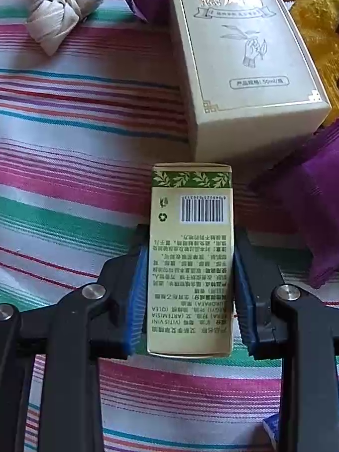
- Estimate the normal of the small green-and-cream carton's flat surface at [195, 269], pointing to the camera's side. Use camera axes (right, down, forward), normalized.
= (-0.06, -0.19, -0.98)
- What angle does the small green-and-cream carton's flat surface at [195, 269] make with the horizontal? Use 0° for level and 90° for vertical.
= 3 deg.
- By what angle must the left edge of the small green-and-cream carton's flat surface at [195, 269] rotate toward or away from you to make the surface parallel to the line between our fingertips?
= 0 deg.
